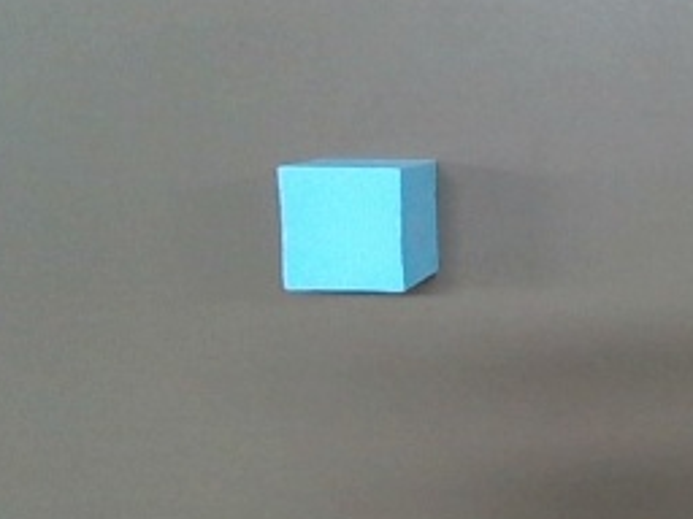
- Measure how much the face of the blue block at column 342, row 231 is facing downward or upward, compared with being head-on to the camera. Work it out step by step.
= Normal (right, down, forward): x=-0.33, y=0.16, z=-0.93
Result: Downward by 8 deg
